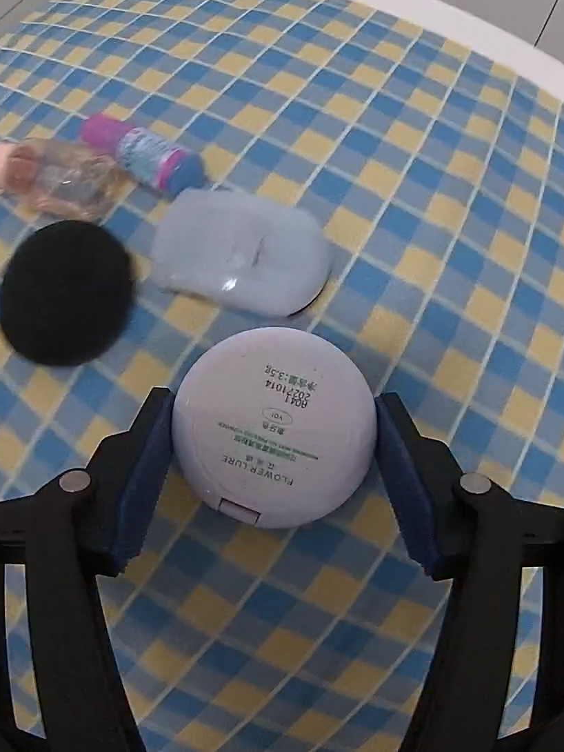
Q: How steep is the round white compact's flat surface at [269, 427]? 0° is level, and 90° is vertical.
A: 3 degrees
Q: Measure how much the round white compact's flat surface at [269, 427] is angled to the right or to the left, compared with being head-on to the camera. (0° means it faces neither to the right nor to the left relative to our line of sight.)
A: 1 degree right
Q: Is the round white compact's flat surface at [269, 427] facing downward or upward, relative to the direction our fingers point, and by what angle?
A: 35 degrees up
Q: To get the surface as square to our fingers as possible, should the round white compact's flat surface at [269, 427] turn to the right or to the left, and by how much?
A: Turn it 1 degree left
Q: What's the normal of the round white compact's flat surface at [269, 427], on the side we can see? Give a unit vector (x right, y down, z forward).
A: [0.05, -0.19, -0.98]
